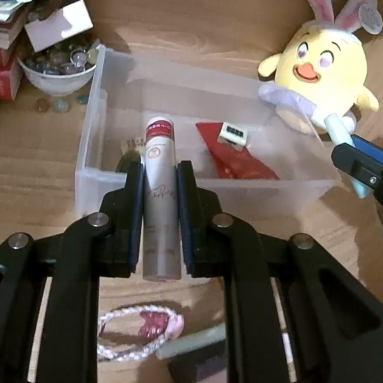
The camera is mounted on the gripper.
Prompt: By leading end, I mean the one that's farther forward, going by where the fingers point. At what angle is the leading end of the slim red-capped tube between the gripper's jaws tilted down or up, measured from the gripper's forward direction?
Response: 22° up

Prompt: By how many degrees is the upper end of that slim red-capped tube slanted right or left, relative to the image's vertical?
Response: 1° left

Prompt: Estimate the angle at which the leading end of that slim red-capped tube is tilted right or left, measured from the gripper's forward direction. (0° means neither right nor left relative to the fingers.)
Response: 0°

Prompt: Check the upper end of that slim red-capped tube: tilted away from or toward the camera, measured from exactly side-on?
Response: Away

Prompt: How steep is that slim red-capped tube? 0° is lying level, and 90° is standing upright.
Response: 3°

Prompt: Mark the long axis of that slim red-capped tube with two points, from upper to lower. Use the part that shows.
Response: (x=160, y=117) and (x=162, y=280)

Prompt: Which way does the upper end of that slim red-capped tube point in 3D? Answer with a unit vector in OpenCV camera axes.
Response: (-0.09, -0.83, 0.55)

